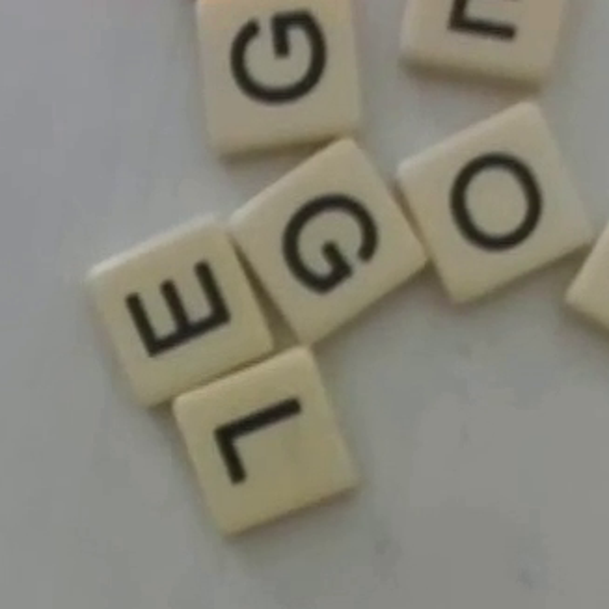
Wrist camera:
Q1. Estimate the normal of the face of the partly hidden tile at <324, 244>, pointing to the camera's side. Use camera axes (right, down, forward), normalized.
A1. [0.01, -0.14, -0.99]

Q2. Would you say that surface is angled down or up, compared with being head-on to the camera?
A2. up

